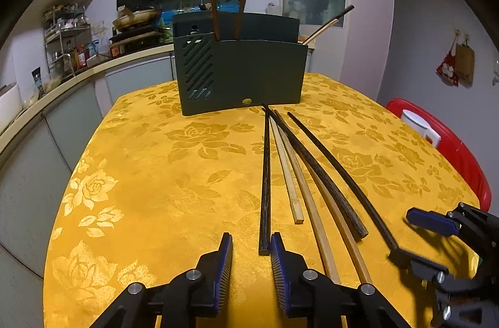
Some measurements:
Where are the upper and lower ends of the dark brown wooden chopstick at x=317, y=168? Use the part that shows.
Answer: x=264, y=105 and x=363, y=237
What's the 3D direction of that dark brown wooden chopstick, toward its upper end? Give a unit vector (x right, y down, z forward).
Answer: [-0.26, -0.61, 0.75]
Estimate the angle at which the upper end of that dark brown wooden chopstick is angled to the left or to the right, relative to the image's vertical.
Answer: To the left by 37°
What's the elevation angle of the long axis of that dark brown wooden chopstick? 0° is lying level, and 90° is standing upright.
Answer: 0°
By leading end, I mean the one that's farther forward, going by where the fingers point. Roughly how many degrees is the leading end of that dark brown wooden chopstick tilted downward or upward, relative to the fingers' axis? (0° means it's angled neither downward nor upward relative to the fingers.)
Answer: Upward by 32°
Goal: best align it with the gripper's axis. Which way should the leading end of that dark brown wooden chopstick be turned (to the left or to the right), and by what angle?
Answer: Turn it to the right by 17°
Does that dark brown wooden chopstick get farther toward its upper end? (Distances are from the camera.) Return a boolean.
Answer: True
